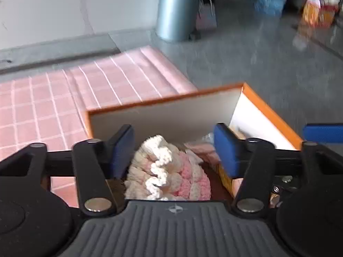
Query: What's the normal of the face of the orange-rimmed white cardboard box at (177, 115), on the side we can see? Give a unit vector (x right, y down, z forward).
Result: (0.43, 0.68, -0.60)
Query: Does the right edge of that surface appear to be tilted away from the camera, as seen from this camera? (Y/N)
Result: Y
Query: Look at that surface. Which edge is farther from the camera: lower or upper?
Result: Lower
